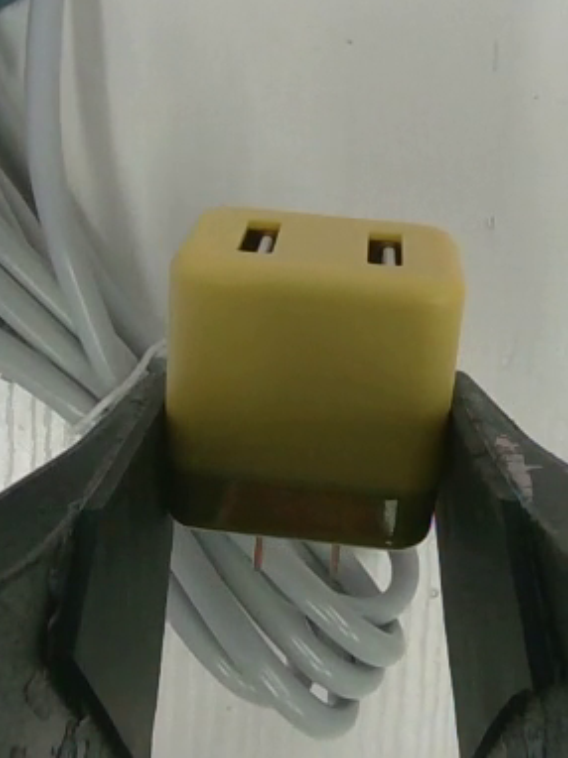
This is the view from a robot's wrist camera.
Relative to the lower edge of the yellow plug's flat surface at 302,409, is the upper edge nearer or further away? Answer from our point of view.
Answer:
Nearer.
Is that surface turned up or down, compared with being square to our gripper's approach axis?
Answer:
Up.
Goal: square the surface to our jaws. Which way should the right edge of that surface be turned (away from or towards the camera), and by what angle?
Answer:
Turn it 4° away from the camera.
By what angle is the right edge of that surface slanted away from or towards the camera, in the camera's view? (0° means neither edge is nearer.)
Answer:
5° towards.
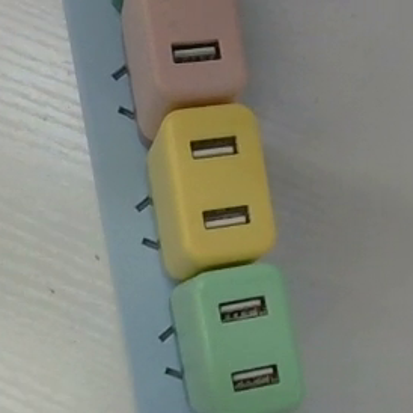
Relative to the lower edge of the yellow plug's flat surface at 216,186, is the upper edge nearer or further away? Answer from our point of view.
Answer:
Further away.
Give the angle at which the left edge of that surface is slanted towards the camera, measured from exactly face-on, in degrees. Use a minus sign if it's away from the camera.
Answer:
10
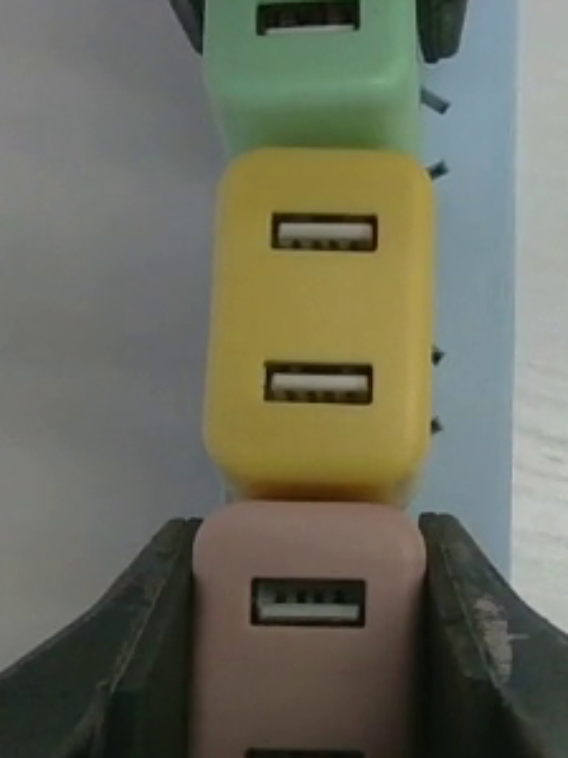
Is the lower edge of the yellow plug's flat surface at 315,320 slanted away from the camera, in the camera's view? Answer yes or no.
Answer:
No.
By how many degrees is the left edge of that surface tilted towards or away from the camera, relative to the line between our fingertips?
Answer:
2° away.
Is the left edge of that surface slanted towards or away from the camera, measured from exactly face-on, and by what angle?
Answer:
3° away.
